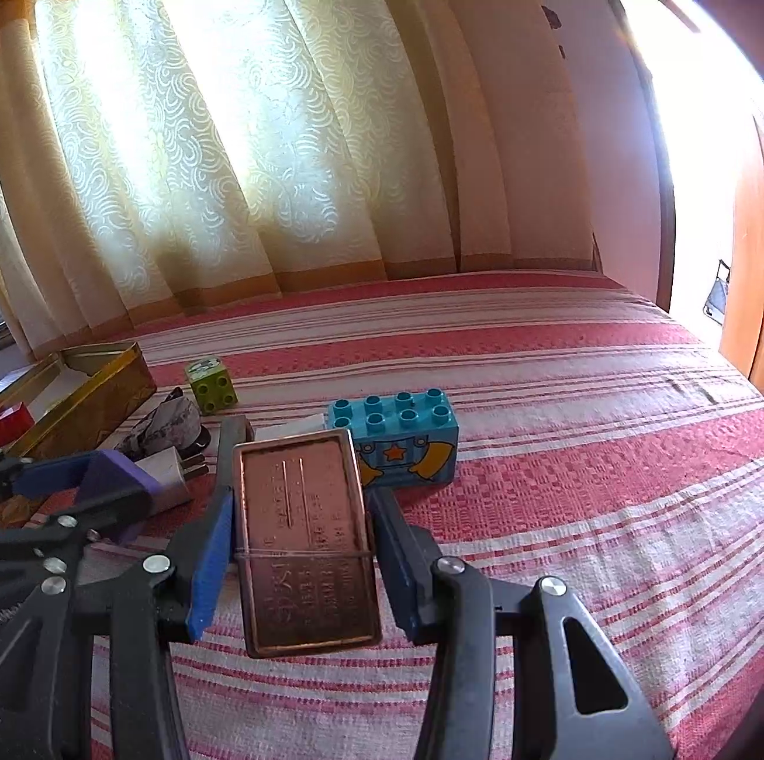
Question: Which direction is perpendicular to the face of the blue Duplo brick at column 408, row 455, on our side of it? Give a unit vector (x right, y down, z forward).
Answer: x=0.10, y=0.46, z=-0.88

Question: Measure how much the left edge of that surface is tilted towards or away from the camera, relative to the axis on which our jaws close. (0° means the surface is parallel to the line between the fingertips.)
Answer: 6 deg away from the camera.

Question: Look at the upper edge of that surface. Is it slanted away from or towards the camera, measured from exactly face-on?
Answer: Towards the camera.

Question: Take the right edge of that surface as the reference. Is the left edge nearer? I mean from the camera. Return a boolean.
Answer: True

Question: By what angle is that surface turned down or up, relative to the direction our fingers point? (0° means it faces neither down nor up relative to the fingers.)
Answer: 16 deg down.

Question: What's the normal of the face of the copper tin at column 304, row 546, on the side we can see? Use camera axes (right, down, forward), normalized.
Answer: x=0.04, y=-0.62, z=-0.78

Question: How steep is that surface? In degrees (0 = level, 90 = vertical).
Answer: 21 deg.

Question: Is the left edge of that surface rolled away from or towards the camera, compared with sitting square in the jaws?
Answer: Away from the camera.

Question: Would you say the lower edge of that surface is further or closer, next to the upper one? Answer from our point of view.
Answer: Closer.

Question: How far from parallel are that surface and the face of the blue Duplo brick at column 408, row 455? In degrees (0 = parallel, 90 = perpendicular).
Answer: 66 deg.

